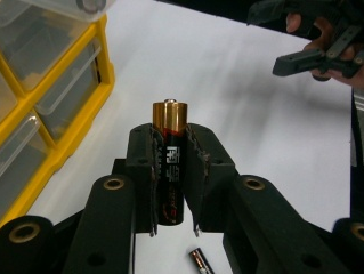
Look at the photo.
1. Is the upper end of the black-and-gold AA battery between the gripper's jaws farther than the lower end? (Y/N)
N
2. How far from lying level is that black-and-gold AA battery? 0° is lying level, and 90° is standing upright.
38 degrees
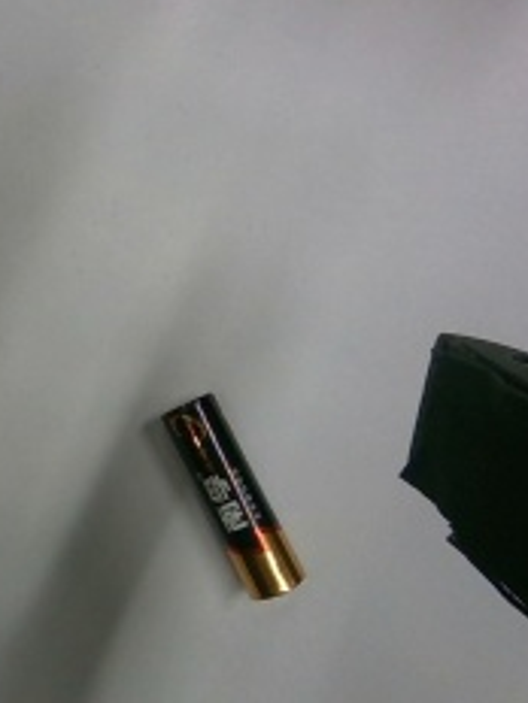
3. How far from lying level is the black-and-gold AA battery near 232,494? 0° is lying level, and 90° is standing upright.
1 degree
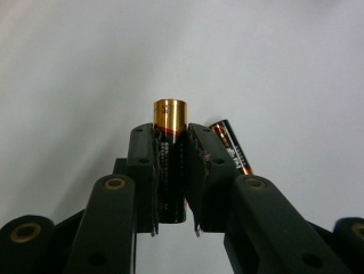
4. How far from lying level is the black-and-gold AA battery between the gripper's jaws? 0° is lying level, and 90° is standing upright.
13 degrees
